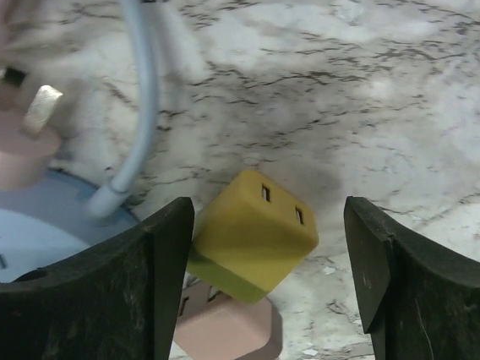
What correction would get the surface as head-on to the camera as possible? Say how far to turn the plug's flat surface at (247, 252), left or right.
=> Turn it right by 2 degrees.
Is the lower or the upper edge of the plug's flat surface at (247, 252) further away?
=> The lower edge.
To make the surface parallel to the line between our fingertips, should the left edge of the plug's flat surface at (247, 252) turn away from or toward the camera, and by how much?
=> Turn it away from the camera by 3 degrees.
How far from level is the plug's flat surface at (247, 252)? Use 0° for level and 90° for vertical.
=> 3 degrees.
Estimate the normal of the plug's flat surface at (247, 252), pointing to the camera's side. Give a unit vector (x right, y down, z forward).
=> [-0.06, 0.49, -0.87]
